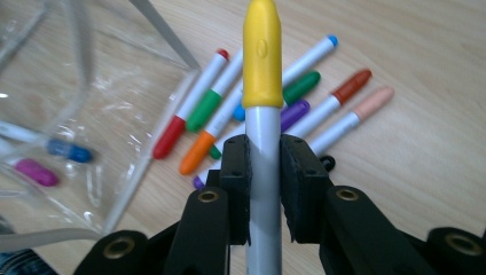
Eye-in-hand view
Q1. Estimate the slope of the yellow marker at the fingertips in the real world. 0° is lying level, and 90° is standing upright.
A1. 13°

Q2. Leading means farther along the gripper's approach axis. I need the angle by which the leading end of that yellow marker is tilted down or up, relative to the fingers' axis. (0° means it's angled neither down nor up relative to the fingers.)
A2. up by 69°

